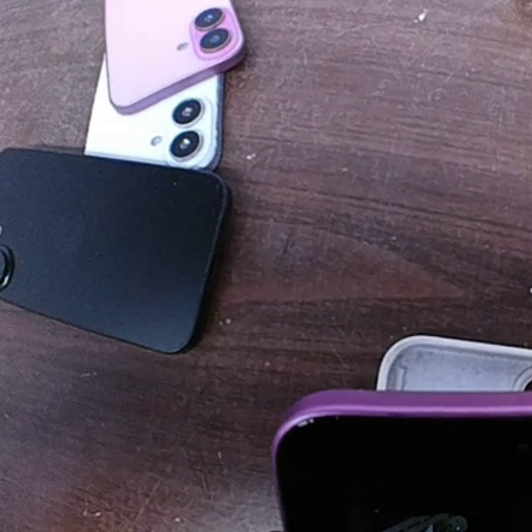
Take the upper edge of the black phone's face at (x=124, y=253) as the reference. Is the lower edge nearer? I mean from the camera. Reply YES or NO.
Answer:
YES
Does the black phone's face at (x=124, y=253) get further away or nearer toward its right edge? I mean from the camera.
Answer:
Nearer
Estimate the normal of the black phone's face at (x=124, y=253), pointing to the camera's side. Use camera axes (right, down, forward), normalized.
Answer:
x=-0.30, y=-0.20, z=-0.93
